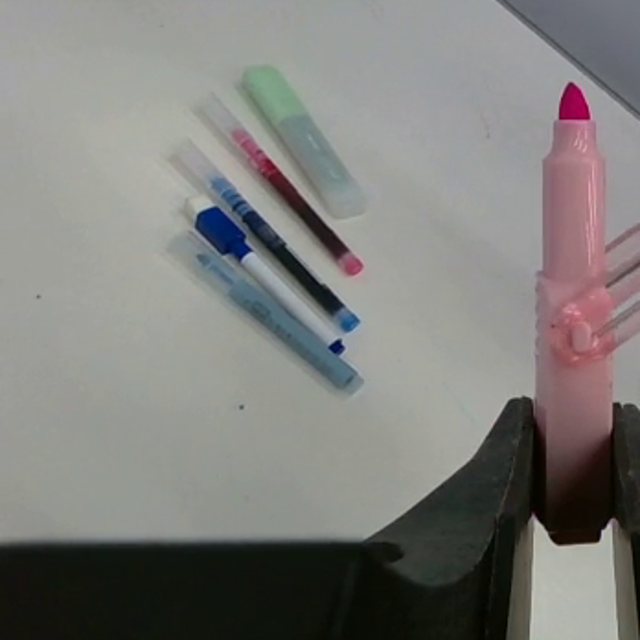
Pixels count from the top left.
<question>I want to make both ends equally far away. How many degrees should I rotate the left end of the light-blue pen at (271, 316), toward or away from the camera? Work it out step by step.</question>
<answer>Ends: left (176, 239); right (359, 387)
Axis, right to left (right, down, forward): (-0.72, -0.62, 0.32)
Result: Turn it toward the camera by 22 degrees.</answer>
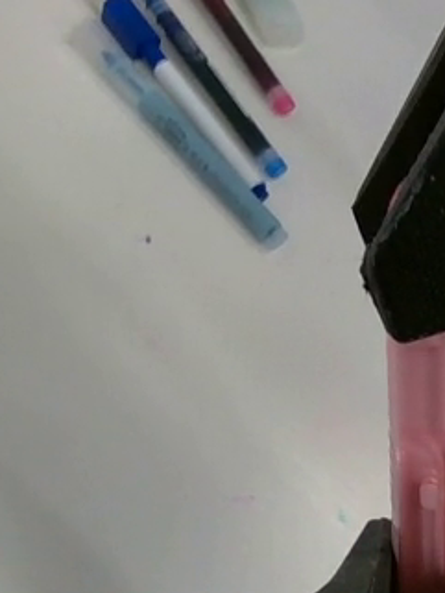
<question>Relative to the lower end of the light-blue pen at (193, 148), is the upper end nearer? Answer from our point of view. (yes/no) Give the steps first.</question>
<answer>Ends: upper (88, 36); lower (282, 243)
Axis, lower to upper (right, down, forward): (-0.65, -0.71, 0.26)
Result: No.</answer>
